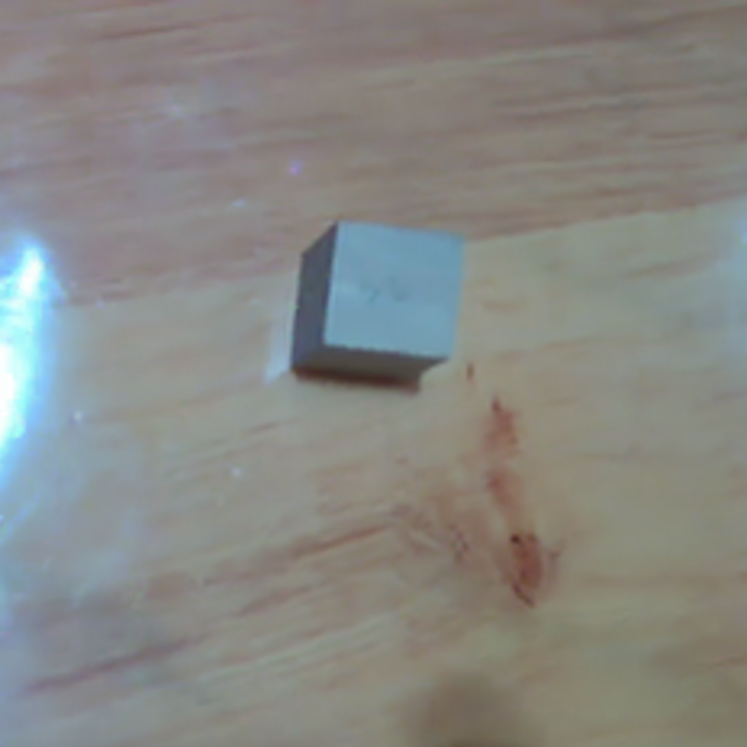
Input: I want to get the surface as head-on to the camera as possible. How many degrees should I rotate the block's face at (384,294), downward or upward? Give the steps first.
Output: Normal (right, down, forward): (0.28, -0.14, -0.95)
Result: turn it downward by 11°
